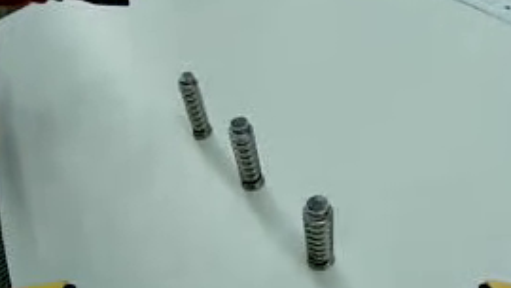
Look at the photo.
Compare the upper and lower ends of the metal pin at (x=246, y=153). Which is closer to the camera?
Upper.
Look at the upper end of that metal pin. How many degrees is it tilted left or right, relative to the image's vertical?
Left by 14°.
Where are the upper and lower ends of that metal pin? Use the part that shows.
(x=237, y=117) and (x=254, y=189)
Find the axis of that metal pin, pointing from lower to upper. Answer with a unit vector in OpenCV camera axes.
x=-0.15, y=-0.71, z=-0.69
